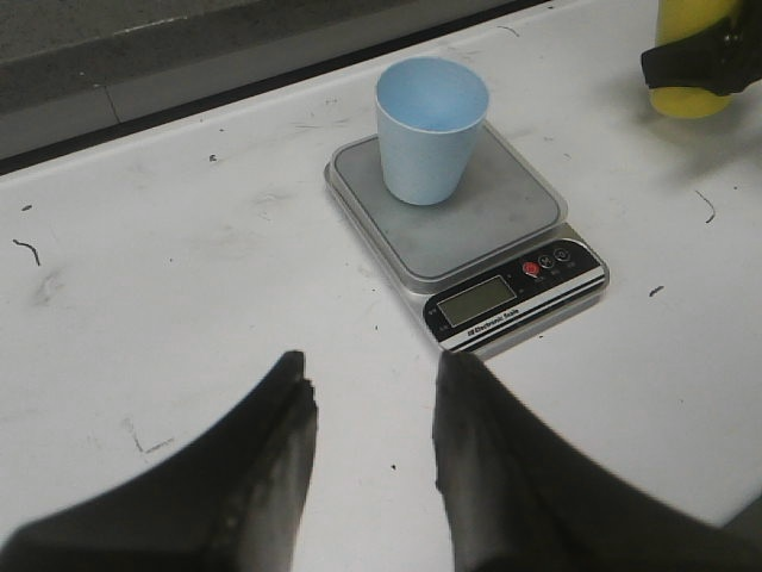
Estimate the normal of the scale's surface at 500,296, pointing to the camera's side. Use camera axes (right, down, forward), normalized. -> x=0.10, y=-0.44, z=-0.89
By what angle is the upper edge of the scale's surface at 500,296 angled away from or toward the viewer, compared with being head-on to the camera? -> Away by 27 deg
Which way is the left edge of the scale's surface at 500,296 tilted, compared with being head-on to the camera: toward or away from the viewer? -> Toward
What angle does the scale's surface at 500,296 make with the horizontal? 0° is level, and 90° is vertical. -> 8 deg
